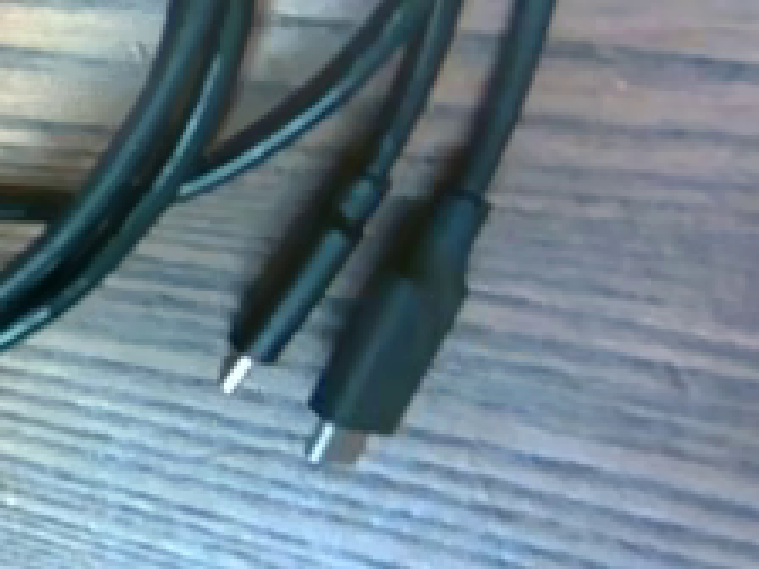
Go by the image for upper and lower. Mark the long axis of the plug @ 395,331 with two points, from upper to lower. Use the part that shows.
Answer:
468,193 and 323,466
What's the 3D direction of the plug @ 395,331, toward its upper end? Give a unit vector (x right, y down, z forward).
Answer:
[0.41, -0.87, -0.29]
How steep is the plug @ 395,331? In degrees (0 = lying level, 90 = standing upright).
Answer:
0 deg
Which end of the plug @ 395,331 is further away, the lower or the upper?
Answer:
lower
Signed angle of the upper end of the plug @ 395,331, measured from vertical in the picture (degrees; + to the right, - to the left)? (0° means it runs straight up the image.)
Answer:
28
